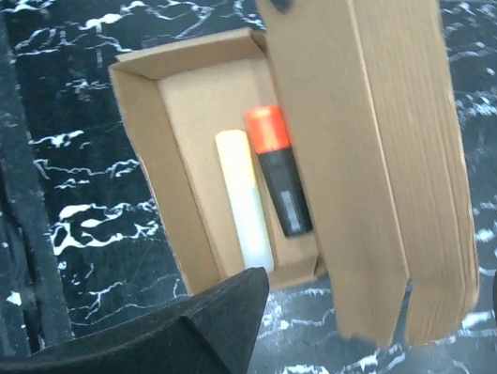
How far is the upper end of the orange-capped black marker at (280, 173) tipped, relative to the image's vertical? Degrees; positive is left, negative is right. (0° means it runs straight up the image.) 18
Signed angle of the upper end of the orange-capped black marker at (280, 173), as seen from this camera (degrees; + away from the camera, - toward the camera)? -3
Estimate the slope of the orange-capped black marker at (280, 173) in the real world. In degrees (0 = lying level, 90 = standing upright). 17 degrees
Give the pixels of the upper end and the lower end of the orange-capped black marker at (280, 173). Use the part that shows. (259, 107) and (300, 234)
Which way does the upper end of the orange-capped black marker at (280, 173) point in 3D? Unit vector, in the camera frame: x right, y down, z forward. [-0.30, -0.95, -0.06]
